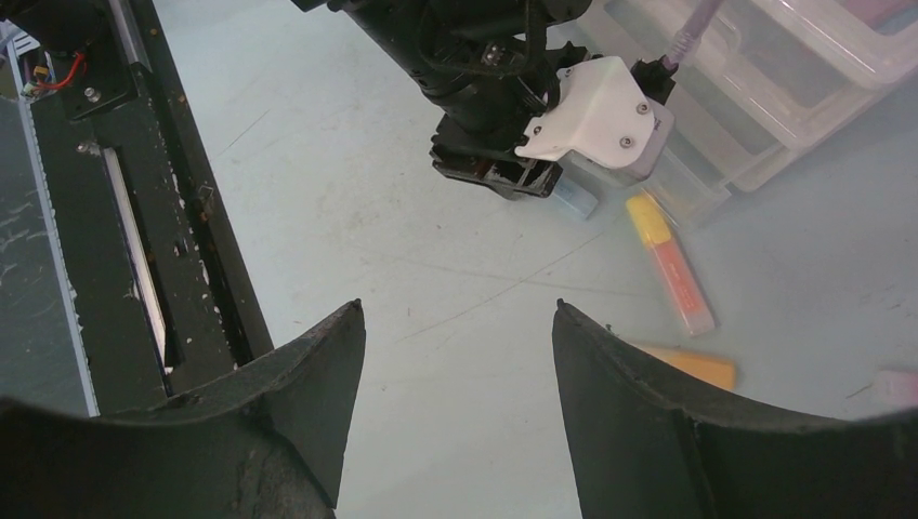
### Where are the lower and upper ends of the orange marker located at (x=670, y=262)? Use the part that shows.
(x=703, y=333) and (x=638, y=194)

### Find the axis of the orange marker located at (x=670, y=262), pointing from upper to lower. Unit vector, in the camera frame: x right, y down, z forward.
(0.33, 0.91, -0.24)

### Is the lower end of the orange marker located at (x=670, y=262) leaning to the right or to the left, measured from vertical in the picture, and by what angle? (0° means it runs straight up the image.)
25° right.

